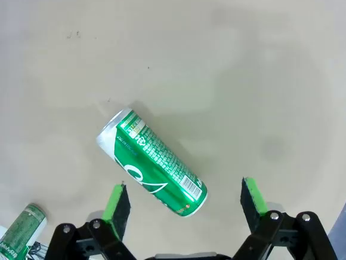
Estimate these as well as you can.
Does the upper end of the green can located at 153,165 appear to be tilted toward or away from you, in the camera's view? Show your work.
Ends: upper 111,120; lower 198,208
Axis, lower to upper (right, down, forward): x=-0.65, y=-0.73, z=-0.22
Result: toward me
